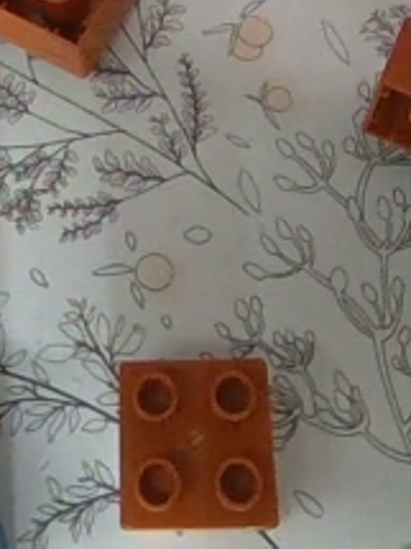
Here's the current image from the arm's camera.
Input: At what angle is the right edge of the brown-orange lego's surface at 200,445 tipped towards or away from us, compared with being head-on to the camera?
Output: 1 degree towards us
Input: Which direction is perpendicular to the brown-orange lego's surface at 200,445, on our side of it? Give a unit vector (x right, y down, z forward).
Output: [-0.02, -0.24, -0.97]
